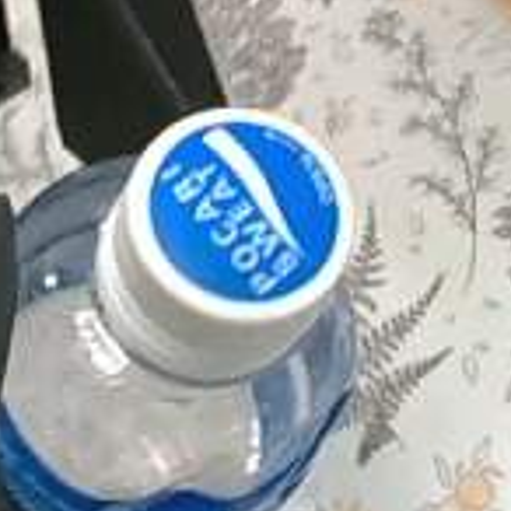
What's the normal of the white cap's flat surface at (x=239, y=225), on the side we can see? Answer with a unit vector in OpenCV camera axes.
[0.27, -0.22, -0.94]
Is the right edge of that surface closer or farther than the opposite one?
Farther.
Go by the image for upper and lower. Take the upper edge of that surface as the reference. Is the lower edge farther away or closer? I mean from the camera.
Closer.
